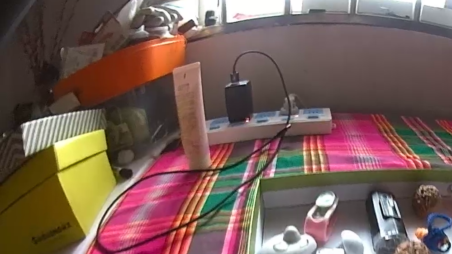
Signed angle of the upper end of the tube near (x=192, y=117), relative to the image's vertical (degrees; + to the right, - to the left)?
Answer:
-7
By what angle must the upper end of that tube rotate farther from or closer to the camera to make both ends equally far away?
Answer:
Turn it 8 deg farther from the camera
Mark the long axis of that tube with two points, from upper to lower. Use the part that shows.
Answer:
(x=187, y=64) and (x=200, y=170)
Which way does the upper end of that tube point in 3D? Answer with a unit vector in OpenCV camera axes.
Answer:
x=-0.15, y=-0.97, z=-0.19
